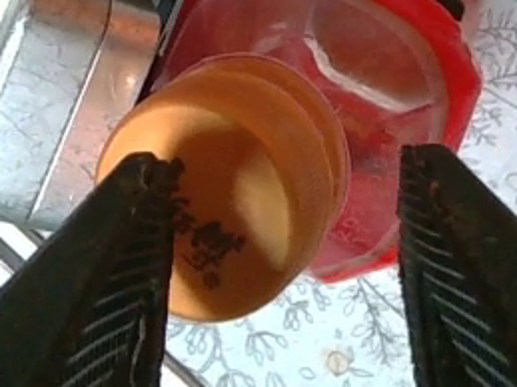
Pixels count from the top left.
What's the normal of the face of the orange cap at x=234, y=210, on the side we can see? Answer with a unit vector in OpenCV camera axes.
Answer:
x=-0.41, y=0.19, z=-0.89
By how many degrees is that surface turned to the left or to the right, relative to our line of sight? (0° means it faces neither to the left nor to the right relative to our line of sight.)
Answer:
26° to the left.
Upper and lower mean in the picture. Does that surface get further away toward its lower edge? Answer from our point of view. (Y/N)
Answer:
Y
